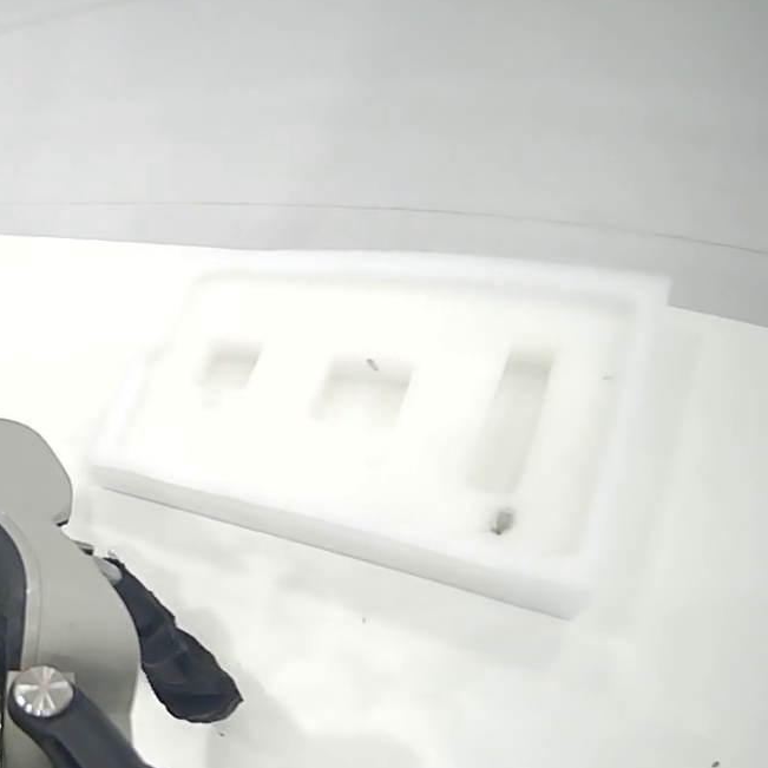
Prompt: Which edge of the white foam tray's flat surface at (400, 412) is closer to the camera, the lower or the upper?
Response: Lower.

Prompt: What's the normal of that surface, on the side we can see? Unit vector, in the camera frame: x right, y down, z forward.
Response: (0.03, -0.56, -0.83)

